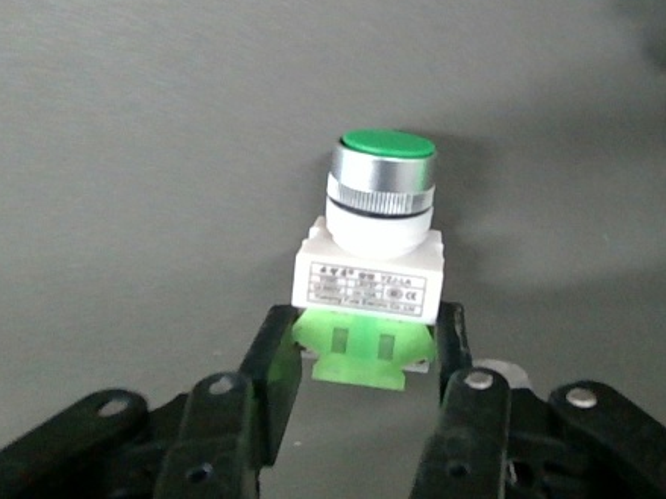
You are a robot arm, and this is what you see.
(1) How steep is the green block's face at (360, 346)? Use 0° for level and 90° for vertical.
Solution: 2 degrees.
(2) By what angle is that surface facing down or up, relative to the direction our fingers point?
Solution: 5 degrees down.
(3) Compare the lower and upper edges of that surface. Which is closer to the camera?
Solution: Upper.
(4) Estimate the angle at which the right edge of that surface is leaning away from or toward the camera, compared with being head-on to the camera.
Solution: 8 degrees toward.
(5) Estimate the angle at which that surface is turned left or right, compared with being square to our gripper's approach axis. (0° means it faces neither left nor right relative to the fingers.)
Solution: 3 degrees left.
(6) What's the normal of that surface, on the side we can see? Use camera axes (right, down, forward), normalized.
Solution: x=-0.16, y=0.35, z=-0.92
